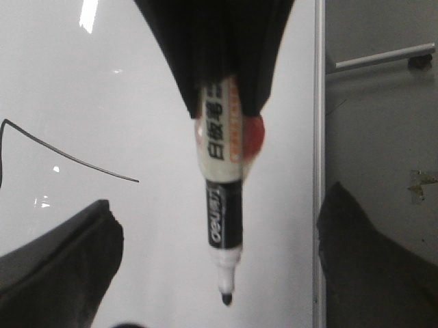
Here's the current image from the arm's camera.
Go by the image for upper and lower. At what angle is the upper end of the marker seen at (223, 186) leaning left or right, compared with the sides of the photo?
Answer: 2° left.
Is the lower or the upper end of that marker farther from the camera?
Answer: The lower end.
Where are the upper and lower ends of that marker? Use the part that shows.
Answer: (218, 77) and (227, 305)
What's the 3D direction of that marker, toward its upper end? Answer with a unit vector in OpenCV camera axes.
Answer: [-0.04, -0.92, -0.39]
